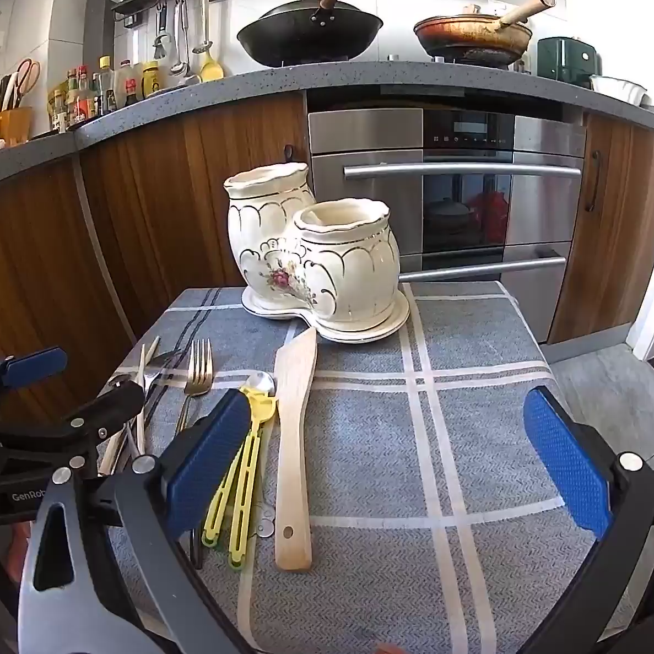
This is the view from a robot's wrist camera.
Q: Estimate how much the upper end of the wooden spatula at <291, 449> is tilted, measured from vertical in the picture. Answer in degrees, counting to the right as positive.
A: 0
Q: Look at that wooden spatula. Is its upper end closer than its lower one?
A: No.
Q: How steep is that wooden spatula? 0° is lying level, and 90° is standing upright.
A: 1 deg.
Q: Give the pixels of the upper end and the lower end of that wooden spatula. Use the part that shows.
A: <296, 326> and <295, 570>
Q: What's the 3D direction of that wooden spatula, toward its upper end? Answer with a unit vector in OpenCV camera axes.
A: x=-0.03, y=-0.59, z=0.81
